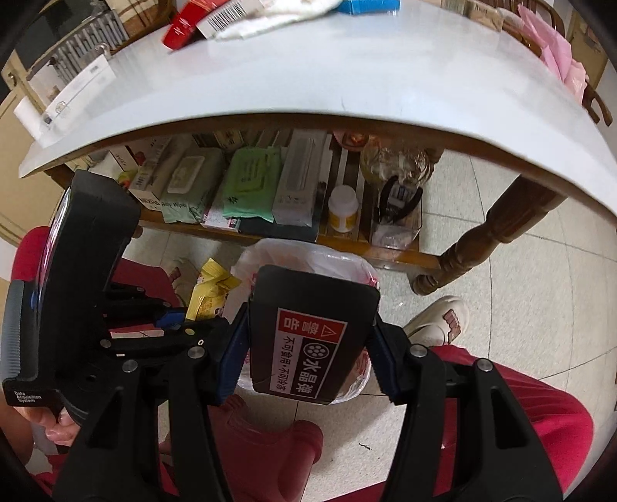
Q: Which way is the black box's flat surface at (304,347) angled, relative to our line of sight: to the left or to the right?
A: Left
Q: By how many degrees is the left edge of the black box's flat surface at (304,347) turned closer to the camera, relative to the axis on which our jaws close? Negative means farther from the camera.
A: -7
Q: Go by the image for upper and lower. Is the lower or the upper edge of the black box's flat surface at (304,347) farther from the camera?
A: Lower
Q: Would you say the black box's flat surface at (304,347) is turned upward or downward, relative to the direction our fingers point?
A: Down
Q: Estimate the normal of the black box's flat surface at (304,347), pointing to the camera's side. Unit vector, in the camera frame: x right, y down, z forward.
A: [-0.13, 0.42, -0.90]
